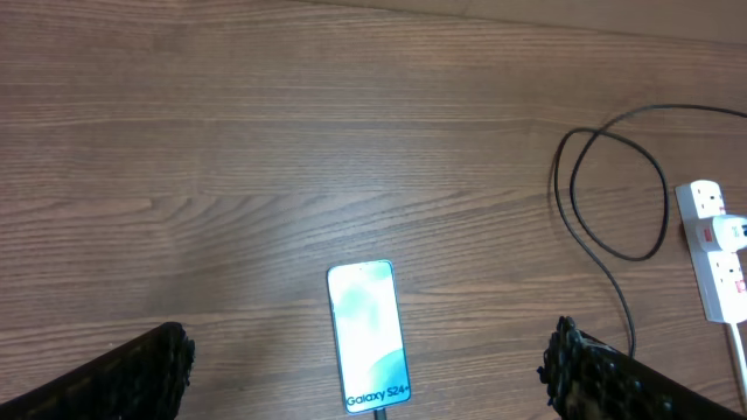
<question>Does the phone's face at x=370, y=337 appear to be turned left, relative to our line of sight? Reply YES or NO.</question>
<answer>NO</answer>
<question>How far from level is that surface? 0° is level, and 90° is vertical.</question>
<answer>1 degree</answer>
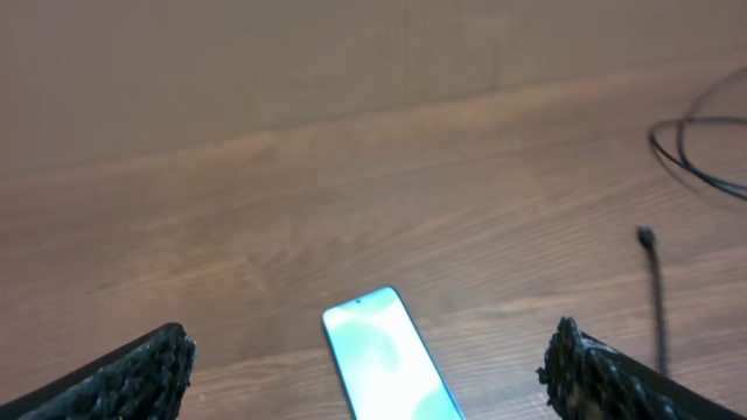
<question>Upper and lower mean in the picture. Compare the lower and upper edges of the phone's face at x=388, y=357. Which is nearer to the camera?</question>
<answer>The lower edge</answer>
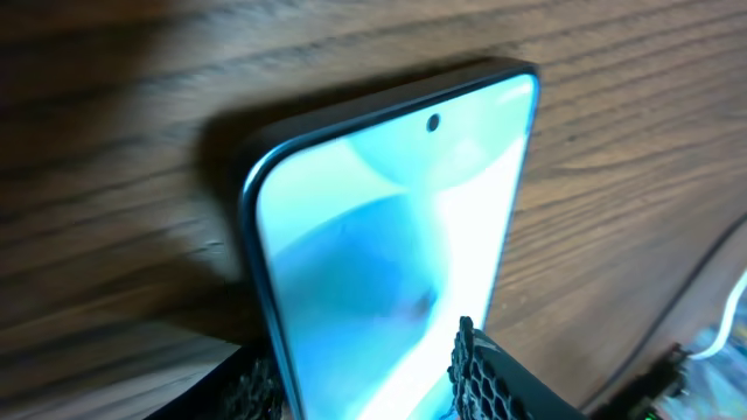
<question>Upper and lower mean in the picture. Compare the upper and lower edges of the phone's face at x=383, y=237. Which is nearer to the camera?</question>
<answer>The upper edge</answer>
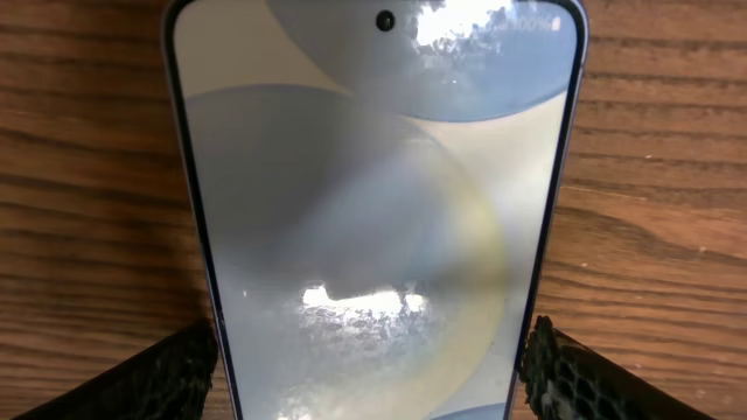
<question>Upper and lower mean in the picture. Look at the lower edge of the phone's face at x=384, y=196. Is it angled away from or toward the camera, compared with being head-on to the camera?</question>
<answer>Away from the camera</answer>
